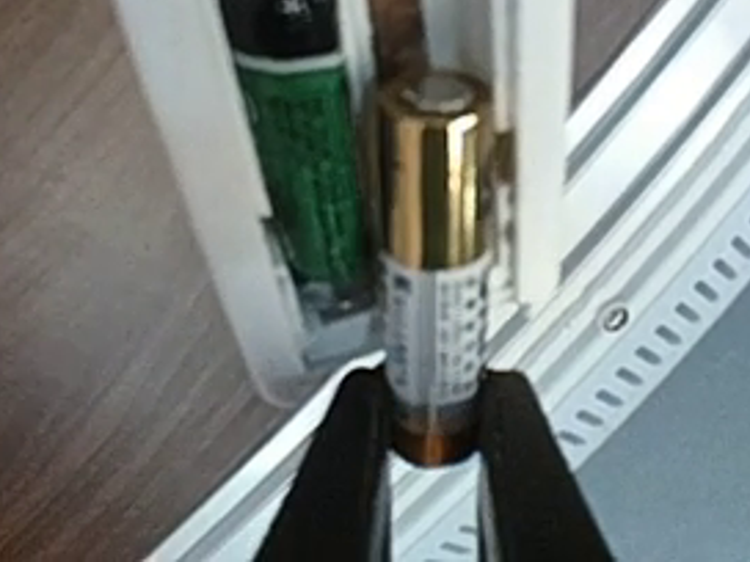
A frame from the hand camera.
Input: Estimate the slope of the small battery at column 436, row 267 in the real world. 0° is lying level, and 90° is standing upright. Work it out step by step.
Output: Ends: upper column 430, row 70; lower column 442, row 464
Axis, lower to upper (right, down, forward): x=-0.06, y=-0.77, z=-0.64
Up: x=0.33, y=0.56, z=-0.76
Result: 2 deg.
